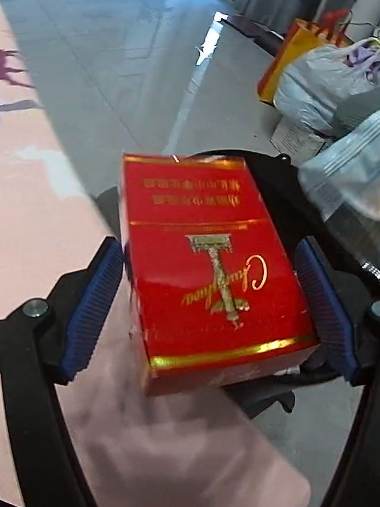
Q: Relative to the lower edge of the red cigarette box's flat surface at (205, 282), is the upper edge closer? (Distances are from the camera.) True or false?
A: False
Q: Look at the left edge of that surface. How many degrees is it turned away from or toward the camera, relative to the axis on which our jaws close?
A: Toward by 10°
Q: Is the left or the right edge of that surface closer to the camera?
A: Left
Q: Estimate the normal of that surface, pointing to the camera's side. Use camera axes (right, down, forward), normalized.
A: [0.15, -0.42, -0.90]
